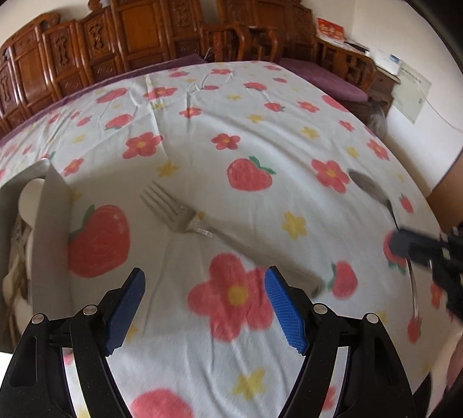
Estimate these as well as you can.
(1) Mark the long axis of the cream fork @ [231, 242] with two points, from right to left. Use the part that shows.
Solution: [323, 288] and [139, 194]
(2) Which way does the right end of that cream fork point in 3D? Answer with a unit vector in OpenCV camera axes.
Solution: (0.89, 0.41, -0.21)
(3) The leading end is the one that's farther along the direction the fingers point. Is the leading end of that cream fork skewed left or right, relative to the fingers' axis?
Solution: Left
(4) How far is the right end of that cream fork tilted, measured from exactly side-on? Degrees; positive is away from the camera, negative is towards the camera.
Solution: -10
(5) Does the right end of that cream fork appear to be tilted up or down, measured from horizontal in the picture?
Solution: Down
